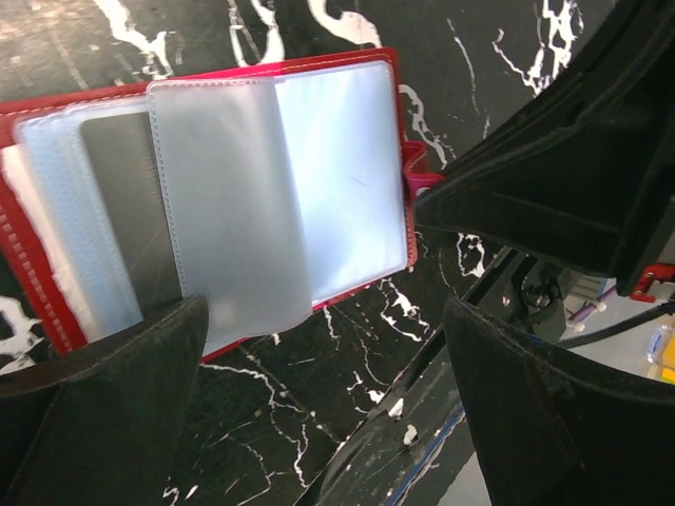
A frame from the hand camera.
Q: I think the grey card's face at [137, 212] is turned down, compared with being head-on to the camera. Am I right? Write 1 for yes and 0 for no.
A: 1
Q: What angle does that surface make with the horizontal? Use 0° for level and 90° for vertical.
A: 5 degrees.
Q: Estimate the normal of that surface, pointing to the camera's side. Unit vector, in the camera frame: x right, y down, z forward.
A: [0.52, 0.25, -0.81]
